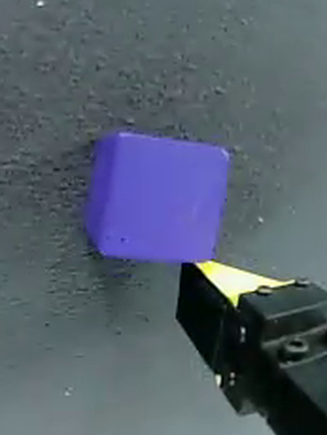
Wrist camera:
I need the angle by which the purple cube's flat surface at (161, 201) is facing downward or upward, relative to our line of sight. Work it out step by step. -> Normal (right, down, forward): (0.34, 0.13, -0.93)
Result: 6 degrees downward
